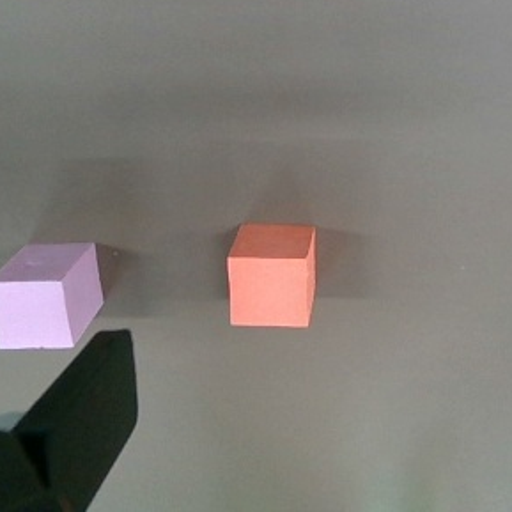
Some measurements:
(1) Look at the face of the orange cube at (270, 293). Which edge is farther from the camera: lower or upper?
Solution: The lower edge
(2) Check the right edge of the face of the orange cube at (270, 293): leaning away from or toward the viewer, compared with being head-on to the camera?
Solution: Toward the viewer
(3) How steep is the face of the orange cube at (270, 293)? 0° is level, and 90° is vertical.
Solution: 1 degree
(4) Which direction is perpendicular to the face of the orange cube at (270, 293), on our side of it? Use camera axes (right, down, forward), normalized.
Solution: [-0.17, 0.47, -0.87]
